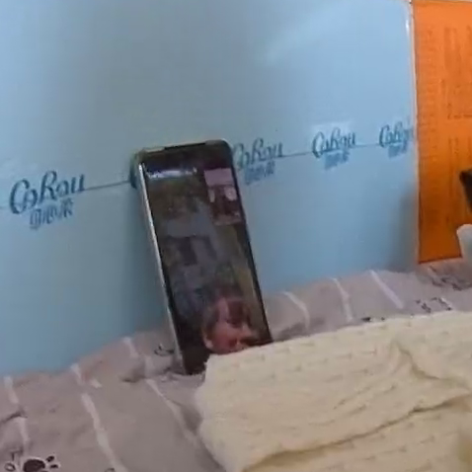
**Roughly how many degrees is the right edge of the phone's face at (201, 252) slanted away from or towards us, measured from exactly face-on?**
Away by 30 degrees.

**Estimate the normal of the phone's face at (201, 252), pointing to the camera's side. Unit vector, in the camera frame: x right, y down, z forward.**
[0.53, -0.16, -0.83]

